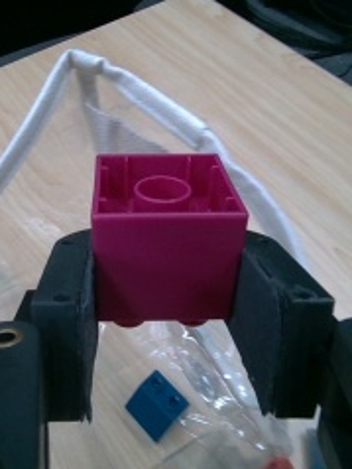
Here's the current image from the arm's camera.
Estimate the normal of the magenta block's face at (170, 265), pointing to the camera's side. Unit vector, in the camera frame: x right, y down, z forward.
[0.10, 0.45, -0.89]
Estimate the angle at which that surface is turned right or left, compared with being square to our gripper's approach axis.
1° left
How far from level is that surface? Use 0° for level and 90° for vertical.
61°
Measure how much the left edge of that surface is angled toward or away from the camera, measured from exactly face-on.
6° toward
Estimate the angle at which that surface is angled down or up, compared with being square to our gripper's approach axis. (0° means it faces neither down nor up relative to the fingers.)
9° down
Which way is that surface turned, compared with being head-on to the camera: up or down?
down
